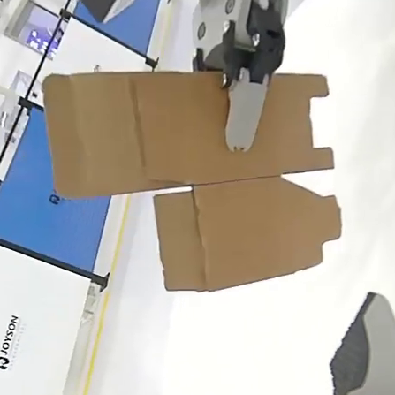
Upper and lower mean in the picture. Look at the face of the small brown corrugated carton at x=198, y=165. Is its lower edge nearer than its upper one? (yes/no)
Yes.
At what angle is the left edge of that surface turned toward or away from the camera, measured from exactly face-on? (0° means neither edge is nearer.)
Toward the camera by 30°.
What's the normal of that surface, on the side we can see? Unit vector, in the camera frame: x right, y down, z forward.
x=0.50, y=-0.13, z=-0.86
